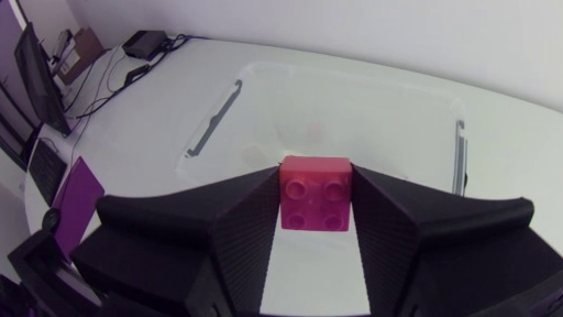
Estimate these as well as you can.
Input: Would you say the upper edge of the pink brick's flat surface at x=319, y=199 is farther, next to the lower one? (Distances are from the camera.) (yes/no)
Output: no
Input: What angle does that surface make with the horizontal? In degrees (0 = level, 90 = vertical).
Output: 49°
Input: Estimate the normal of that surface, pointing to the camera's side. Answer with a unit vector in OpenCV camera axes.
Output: (-0.15, 0.33, -0.93)
